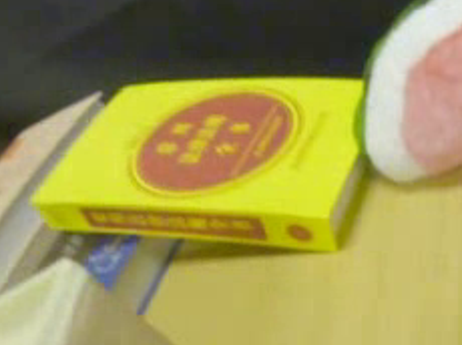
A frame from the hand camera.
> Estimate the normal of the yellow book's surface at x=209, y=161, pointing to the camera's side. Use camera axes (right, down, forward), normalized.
x=-0.29, y=-0.69, z=-0.66
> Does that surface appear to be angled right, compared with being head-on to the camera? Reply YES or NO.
NO
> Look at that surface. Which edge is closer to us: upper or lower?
lower
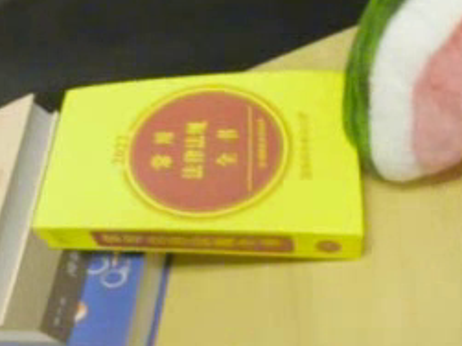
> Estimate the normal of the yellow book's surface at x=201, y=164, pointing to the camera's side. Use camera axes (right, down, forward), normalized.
x=-0.14, y=-0.56, z=-0.82
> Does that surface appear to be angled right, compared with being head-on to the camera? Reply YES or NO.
NO
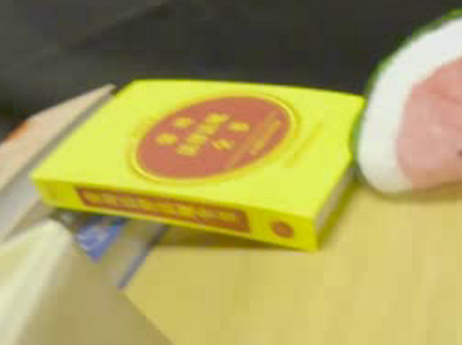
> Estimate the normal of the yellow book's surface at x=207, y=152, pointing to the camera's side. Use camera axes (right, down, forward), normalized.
x=-0.18, y=-0.74, z=-0.65
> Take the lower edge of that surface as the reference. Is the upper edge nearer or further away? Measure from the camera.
further away
